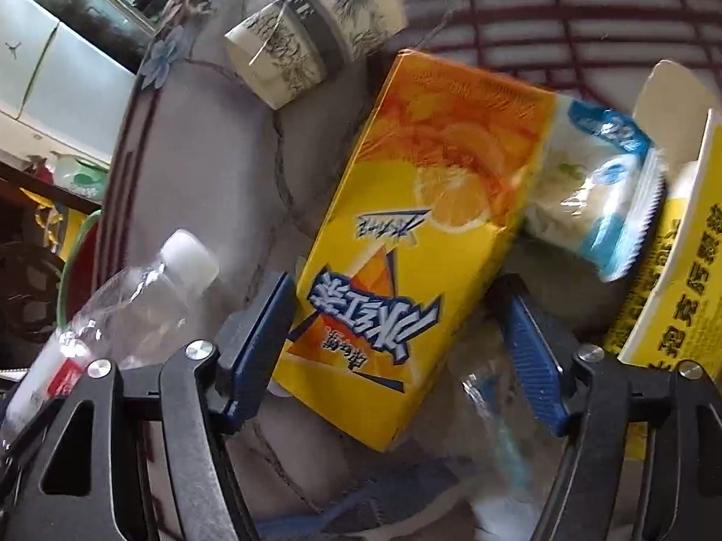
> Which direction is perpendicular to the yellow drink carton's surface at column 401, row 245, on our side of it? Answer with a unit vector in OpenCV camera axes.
[-0.42, 0.04, -0.91]
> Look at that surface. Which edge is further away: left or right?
Left.
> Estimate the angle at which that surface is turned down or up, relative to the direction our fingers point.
Up by 26 degrees.
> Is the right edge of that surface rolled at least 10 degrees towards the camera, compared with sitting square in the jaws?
Yep.
